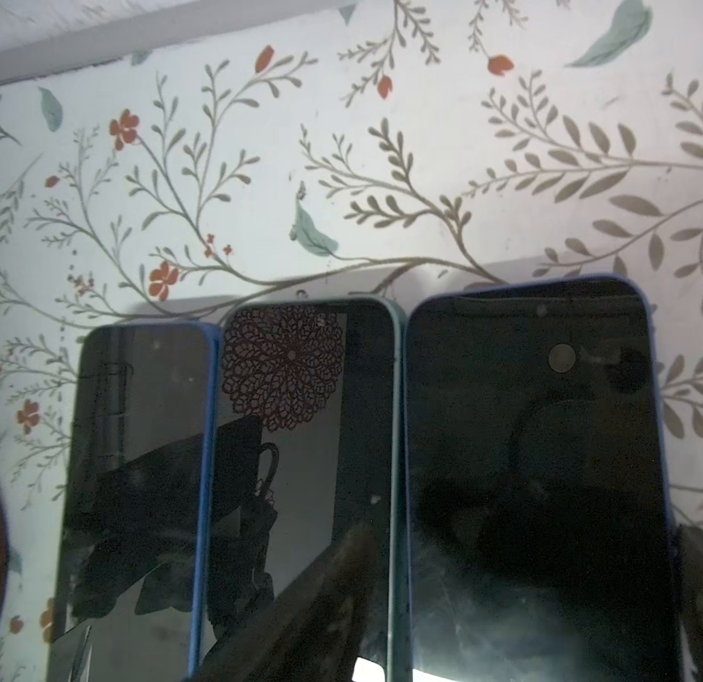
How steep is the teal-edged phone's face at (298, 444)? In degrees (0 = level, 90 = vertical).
1°
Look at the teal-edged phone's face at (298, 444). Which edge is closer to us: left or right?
the right edge
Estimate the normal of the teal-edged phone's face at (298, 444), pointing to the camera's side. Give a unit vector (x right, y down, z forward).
(-0.63, -0.08, -0.78)
